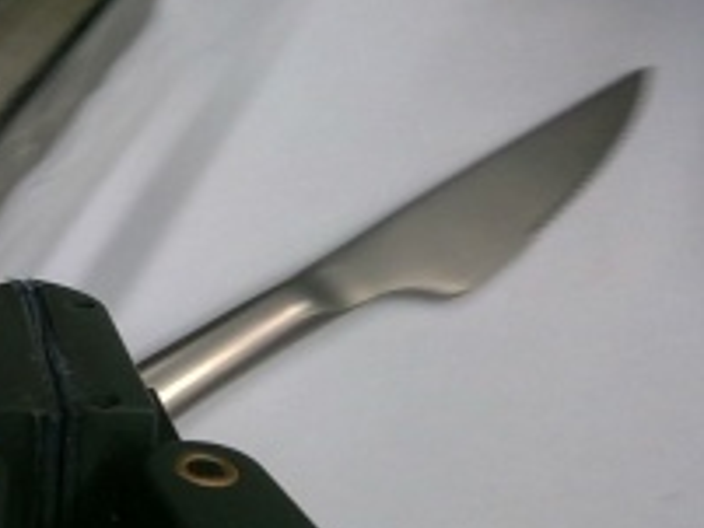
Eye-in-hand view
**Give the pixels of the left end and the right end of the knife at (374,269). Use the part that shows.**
(151,392) and (675,104)

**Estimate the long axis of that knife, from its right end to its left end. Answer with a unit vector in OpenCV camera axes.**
x=-0.65, y=0.39, z=-0.65

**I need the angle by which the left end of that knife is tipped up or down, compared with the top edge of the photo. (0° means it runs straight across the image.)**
29 degrees down

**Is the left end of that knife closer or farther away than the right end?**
Closer

